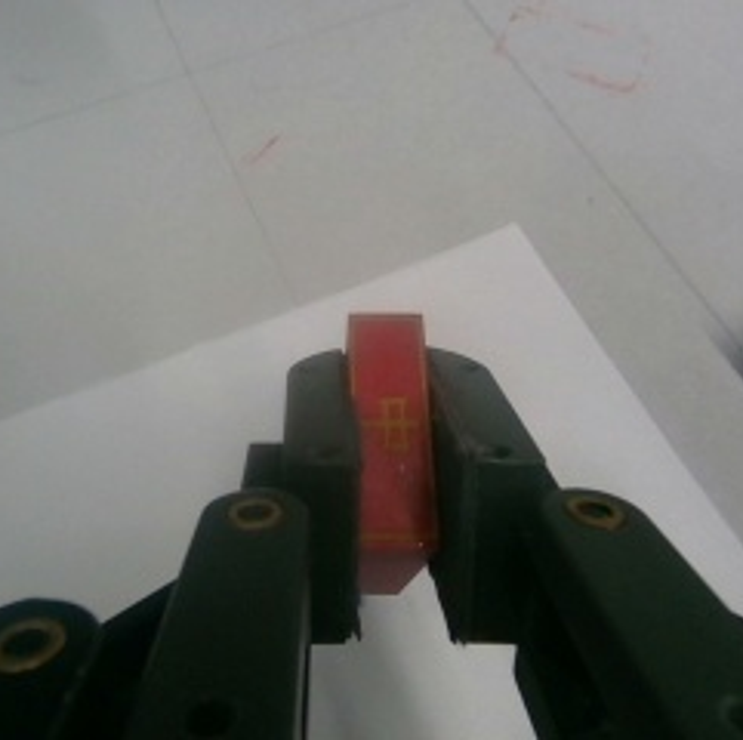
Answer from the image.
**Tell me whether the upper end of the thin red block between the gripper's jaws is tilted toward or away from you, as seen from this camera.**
away

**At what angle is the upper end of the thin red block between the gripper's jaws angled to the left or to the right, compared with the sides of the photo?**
left by 3°

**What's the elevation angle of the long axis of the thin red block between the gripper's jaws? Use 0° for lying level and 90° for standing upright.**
2°

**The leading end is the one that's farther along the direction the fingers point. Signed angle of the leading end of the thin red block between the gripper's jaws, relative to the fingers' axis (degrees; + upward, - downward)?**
44

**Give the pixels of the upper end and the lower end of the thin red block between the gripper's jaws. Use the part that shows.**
(386, 311) and (403, 593)

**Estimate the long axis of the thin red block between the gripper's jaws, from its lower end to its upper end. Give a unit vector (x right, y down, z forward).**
[-0.04, -0.88, 0.47]

